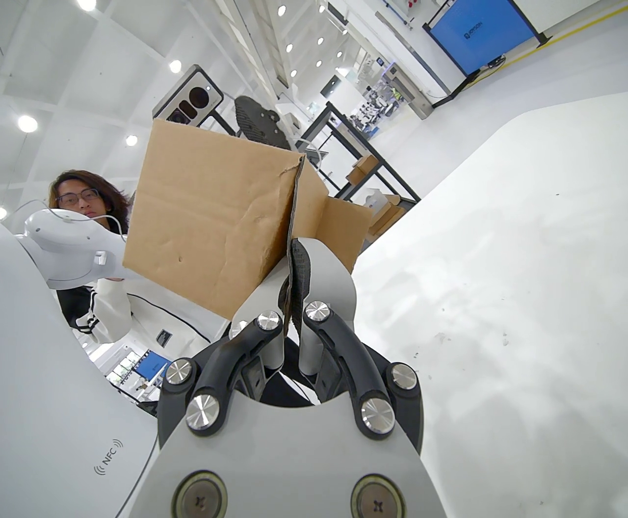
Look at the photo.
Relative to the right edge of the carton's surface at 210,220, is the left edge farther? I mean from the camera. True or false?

true

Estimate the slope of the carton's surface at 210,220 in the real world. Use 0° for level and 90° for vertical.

71°

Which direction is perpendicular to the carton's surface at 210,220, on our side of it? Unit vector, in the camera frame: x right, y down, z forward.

(-0.20, 0.07, -0.98)

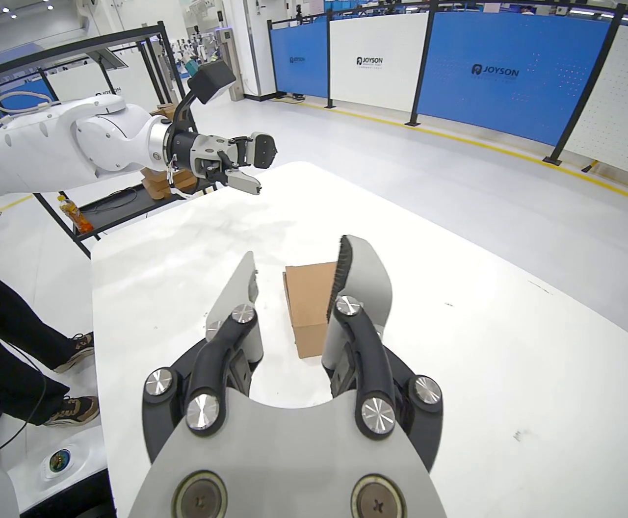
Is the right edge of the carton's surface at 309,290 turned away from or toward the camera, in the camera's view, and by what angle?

0°

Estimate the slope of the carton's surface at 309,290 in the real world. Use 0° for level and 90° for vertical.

8°

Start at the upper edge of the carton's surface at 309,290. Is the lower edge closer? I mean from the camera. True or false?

true

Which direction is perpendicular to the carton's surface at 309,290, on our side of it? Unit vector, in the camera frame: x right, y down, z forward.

(0.01, -0.61, -0.79)

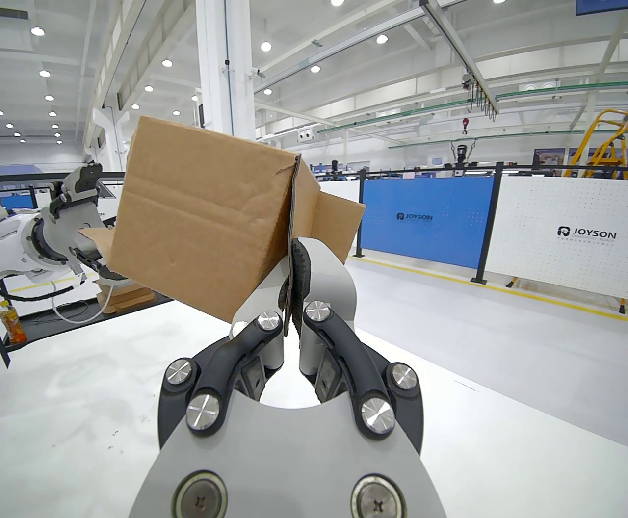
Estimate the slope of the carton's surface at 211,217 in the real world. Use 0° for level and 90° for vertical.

79°

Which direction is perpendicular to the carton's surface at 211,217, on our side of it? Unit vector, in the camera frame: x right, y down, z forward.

(-0.09, 0.12, -0.99)

